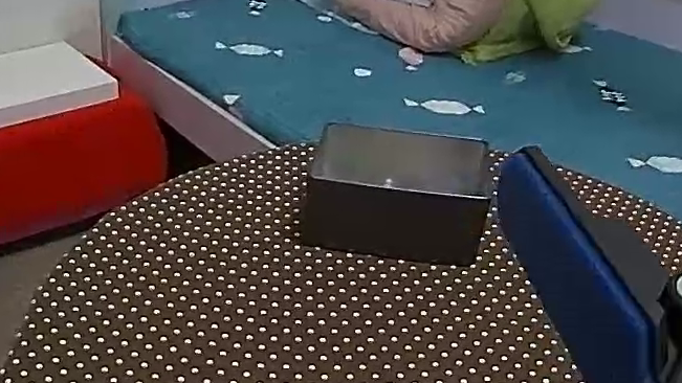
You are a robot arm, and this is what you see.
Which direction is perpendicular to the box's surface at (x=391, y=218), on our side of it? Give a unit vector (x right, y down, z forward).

[-0.15, 0.54, -0.83]

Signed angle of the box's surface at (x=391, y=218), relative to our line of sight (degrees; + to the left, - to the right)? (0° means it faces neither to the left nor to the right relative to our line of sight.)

6

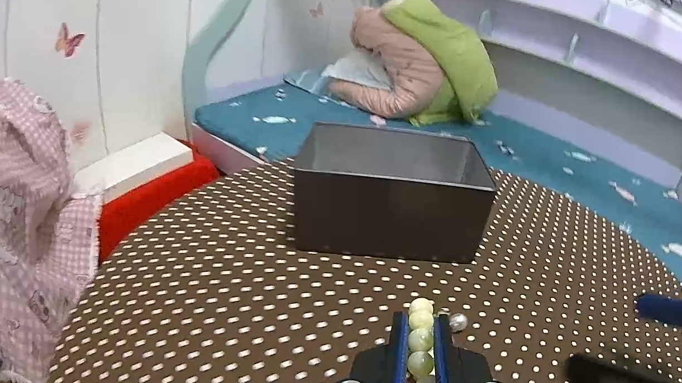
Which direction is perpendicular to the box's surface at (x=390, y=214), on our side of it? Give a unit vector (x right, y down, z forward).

[-0.11, 0.51, -0.86]

